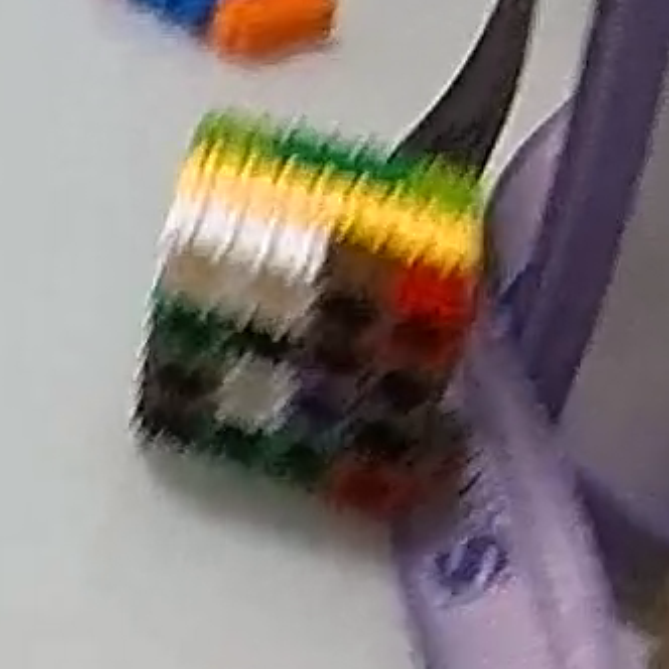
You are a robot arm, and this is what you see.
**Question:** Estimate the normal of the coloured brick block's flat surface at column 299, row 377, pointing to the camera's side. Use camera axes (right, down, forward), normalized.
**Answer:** (-0.17, 0.70, -0.70)

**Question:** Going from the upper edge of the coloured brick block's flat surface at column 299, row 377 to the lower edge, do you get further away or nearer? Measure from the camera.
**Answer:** Further away

